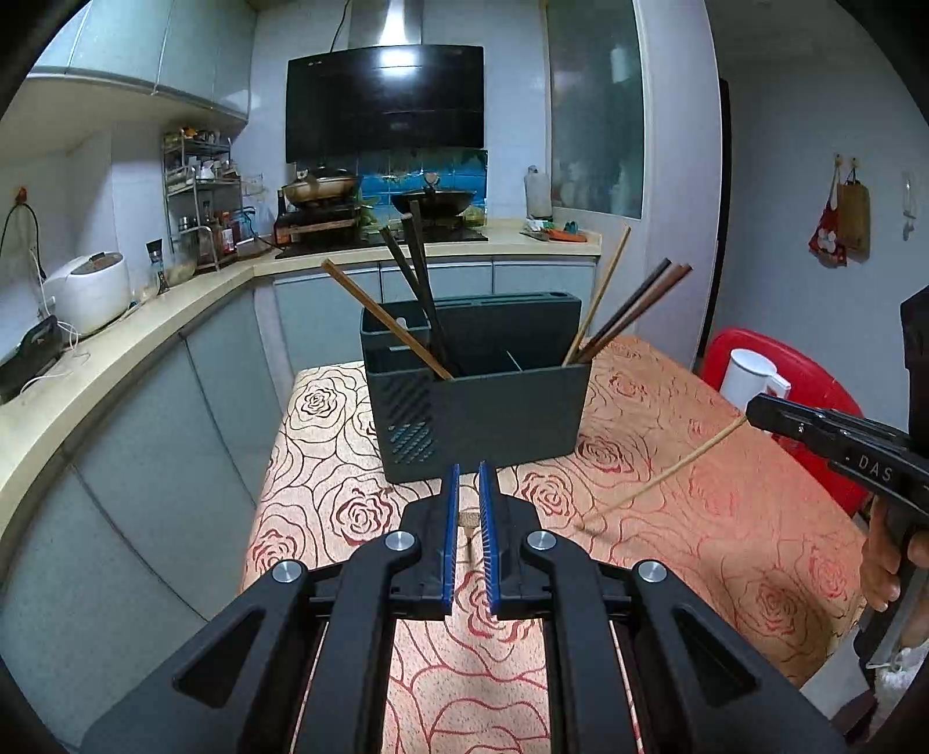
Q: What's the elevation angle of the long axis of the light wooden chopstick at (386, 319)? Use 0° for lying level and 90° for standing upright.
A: 51°.
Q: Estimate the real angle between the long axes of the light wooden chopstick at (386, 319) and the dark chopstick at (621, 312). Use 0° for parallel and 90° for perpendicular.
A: 69°.
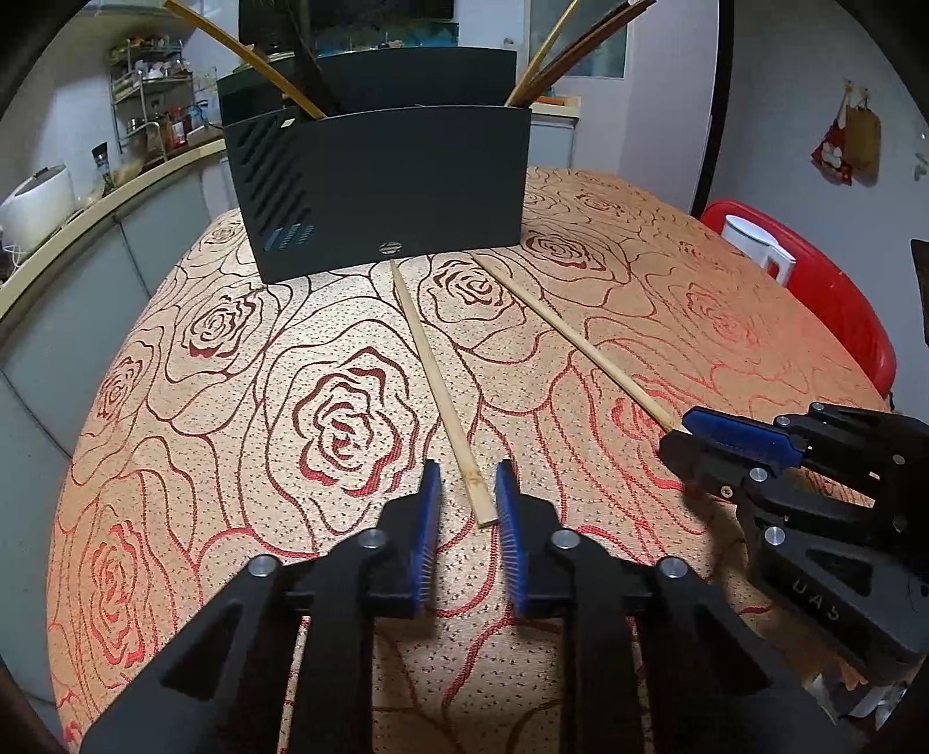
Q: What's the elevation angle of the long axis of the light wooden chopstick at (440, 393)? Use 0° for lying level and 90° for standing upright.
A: 0°.
